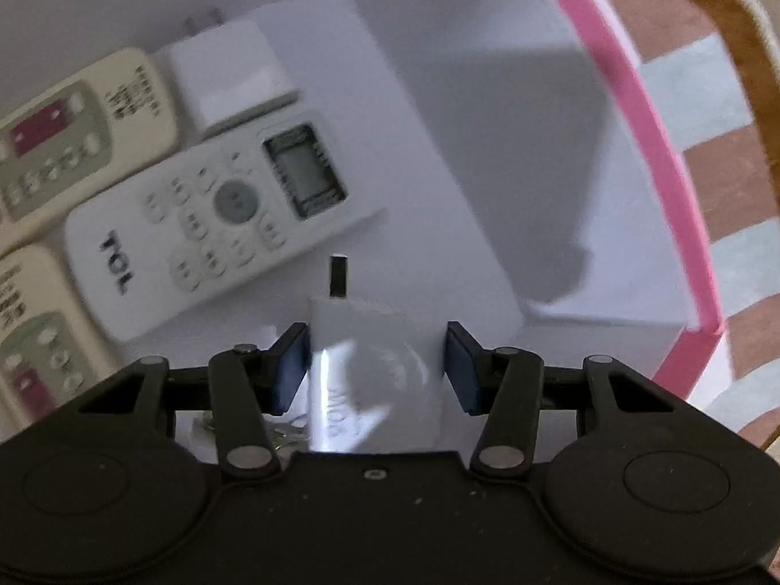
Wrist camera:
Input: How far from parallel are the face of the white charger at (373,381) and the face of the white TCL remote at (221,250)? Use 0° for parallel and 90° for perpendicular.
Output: 12°
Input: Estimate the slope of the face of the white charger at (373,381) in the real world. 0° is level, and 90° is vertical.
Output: 13°
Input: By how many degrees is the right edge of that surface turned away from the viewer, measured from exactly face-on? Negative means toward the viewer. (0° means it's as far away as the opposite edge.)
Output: 7
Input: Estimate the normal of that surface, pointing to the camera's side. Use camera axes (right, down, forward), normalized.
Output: (0.15, -0.01, -0.99)
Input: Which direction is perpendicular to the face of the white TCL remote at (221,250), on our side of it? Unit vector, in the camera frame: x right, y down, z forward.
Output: (0.36, 0.02, -0.93)
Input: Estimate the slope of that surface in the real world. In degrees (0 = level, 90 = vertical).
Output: 2°
